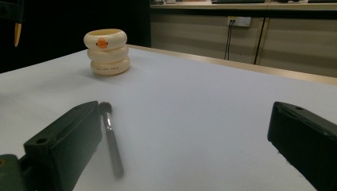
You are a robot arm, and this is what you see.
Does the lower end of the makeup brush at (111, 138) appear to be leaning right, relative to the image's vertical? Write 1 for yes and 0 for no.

1

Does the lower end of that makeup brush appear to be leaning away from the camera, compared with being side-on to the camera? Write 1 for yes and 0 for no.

0

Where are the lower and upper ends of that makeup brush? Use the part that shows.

(119, 177) and (103, 101)

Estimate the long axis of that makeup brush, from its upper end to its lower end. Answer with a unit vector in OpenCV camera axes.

[0.40, 0.54, -0.74]

